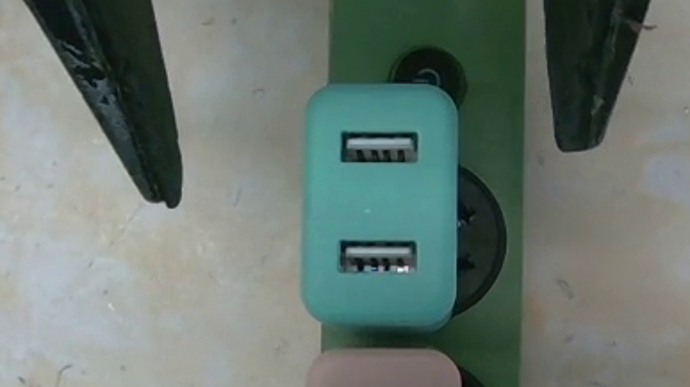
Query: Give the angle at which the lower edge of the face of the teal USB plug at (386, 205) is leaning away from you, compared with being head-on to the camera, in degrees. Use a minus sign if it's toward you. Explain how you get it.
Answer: Normal (right, down, forward): x=-0.05, y=-0.15, z=-0.99
Result: -8
